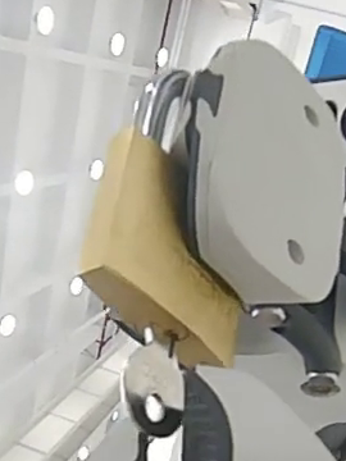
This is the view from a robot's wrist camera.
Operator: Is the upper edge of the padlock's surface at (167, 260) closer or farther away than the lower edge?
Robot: farther away
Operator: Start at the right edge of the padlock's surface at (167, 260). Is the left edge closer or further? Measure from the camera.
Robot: closer
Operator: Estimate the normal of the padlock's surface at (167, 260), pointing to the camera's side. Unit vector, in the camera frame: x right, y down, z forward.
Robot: [0.78, -0.30, -0.55]
